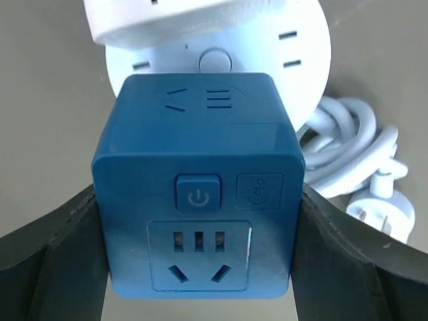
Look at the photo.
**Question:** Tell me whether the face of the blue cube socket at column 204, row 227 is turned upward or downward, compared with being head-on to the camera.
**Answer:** Down.

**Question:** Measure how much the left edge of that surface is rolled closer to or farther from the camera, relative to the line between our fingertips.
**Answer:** 0°.

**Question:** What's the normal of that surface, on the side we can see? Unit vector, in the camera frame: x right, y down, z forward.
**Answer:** x=0.02, y=0.48, z=-0.87

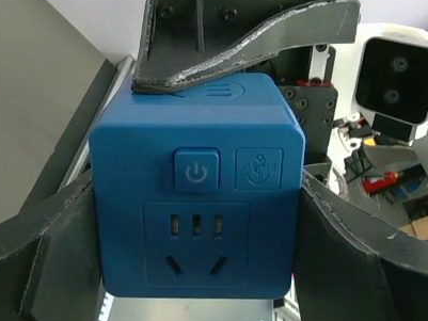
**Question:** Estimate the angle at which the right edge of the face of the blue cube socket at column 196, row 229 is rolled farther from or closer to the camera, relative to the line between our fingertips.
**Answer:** Farther by 1°.

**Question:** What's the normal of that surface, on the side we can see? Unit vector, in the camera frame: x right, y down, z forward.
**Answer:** x=0.04, y=0.37, z=-0.93

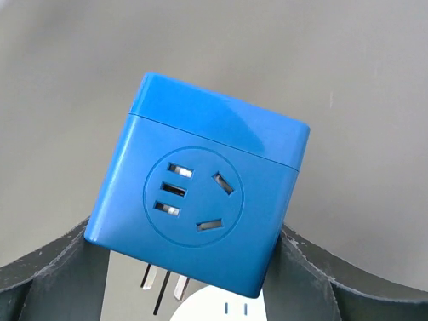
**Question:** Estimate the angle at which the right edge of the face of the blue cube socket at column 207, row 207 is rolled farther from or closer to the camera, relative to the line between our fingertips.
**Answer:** Farther by 1°.

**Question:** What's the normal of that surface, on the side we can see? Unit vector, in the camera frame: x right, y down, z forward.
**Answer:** x=0.09, y=-0.14, z=-0.99

